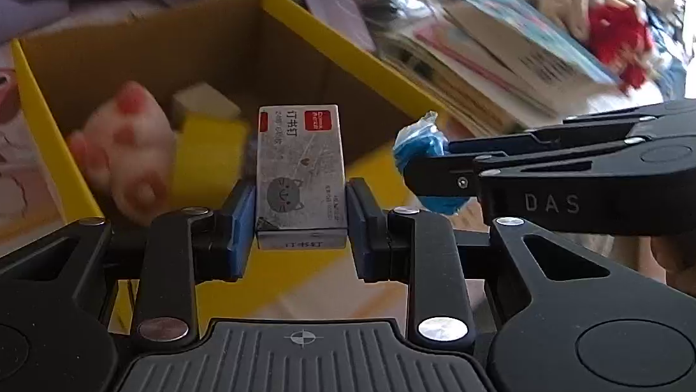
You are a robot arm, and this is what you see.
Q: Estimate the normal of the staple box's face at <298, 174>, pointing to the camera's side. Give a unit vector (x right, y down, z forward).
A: x=0.07, y=-0.50, z=-0.86
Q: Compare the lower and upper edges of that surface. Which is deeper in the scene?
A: the upper edge
